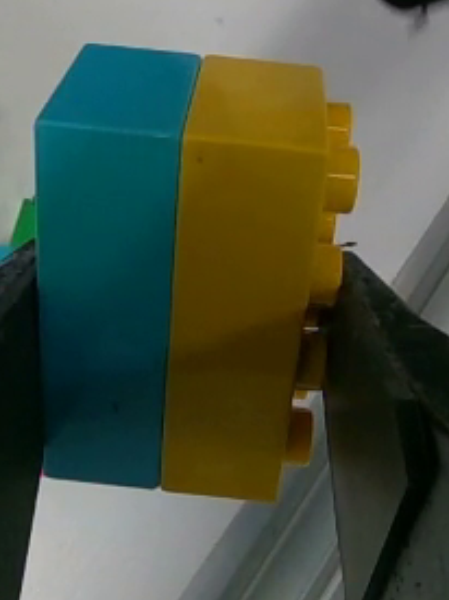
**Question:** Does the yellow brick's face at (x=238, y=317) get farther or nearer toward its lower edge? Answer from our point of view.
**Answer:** Farther.

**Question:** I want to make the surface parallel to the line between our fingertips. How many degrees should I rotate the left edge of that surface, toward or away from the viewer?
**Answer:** 0 degrees.

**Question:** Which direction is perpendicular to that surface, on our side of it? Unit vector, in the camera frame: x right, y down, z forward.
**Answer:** x=0.00, y=0.53, z=-0.85

